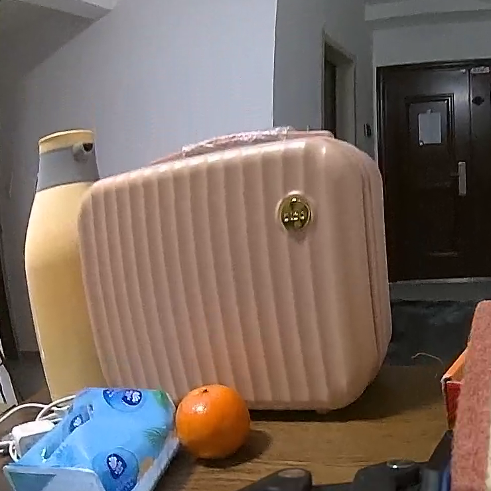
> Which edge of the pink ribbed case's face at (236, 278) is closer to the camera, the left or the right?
The right edge.
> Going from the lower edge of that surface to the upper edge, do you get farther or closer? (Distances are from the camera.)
Closer.
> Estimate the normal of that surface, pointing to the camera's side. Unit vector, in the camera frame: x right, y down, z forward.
x=-0.44, y=0.12, z=-0.89
